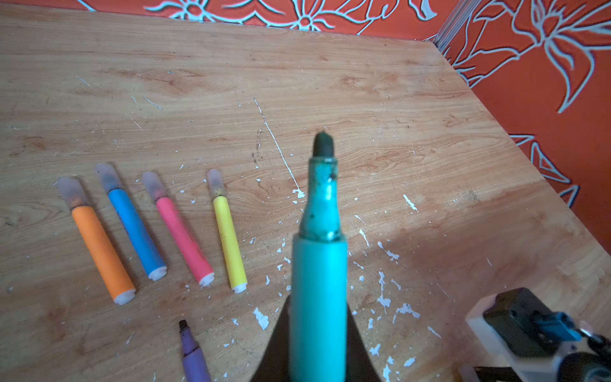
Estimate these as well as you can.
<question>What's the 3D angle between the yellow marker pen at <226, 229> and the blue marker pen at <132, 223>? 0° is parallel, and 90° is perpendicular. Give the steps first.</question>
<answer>Ends: upper <213, 169>; lower <240, 292>
Axis, lower to upper (right, down, forward): [-0.36, -0.85, 0.38]
Other ends: upper <101, 163>; lower <161, 277>
Other axis, lower to upper: [-0.63, -0.74, 0.24]
Result: 19 degrees</answer>
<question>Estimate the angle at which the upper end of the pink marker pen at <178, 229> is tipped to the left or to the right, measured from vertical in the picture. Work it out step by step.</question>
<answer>Ends: upper <145, 172>; lower <209, 283>
Result: 30 degrees left</answer>
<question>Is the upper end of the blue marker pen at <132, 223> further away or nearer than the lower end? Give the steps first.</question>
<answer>Ends: upper <101, 163>; lower <161, 277>
Axis, lower to upper (right, down, forward): [-0.63, -0.74, 0.24]
Result: further away</answer>
